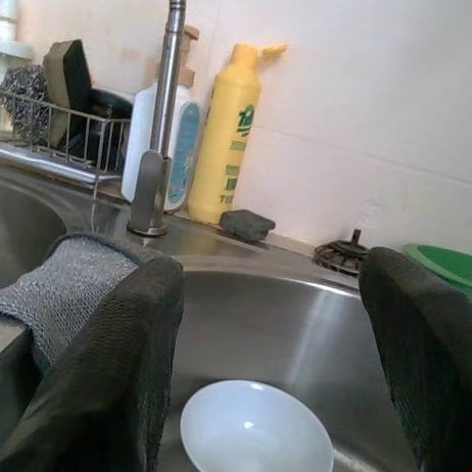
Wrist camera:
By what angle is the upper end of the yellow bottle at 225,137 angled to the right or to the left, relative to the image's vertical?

To the right by 14 degrees.

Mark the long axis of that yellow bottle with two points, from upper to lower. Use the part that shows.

247,45 and 204,222

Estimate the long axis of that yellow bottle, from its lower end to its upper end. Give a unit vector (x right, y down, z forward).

(0.25, -0.94, -0.23)

